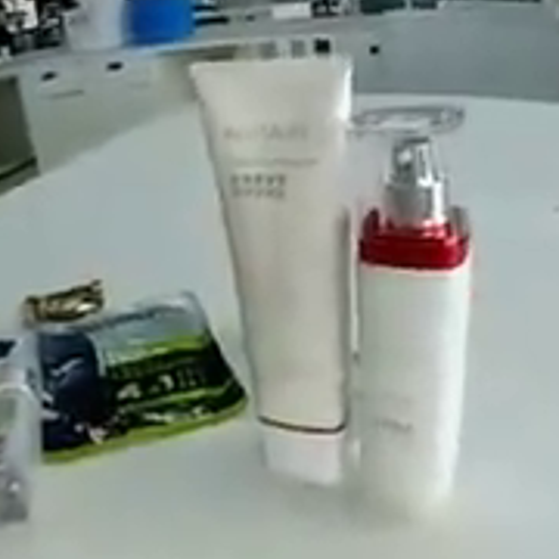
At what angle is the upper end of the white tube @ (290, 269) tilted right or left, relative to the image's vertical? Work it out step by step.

Ends: upper (265, 55); lower (309, 484)
Result: 6 degrees left

